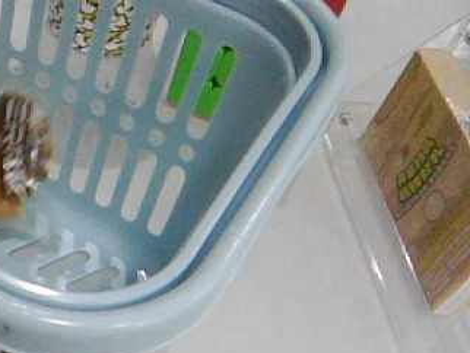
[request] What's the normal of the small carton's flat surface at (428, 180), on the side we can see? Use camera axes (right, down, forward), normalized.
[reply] x=-0.91, y=-0.08, z=-0.40
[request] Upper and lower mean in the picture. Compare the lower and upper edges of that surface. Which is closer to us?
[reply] the lower edge
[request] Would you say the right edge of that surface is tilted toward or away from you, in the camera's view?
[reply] toward me
